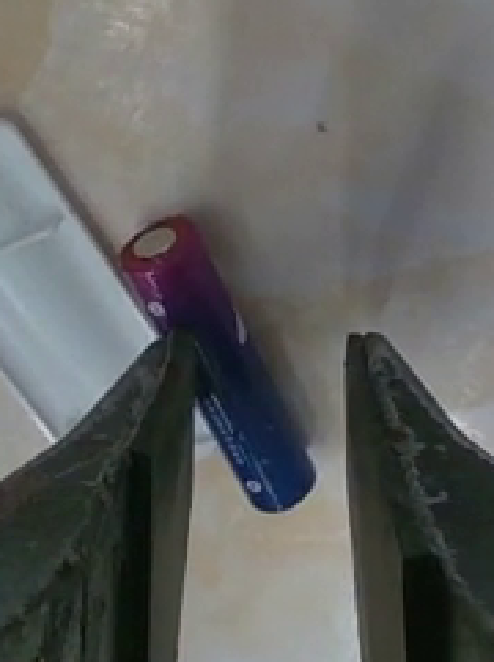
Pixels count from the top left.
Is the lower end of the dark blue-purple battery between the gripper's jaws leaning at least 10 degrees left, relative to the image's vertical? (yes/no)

No

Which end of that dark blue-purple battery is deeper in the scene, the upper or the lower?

The lower end

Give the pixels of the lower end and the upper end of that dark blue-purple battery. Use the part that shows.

294,505 and 155,223

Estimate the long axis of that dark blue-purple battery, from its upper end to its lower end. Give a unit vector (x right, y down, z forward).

(0.37, 0.78, 0.50)

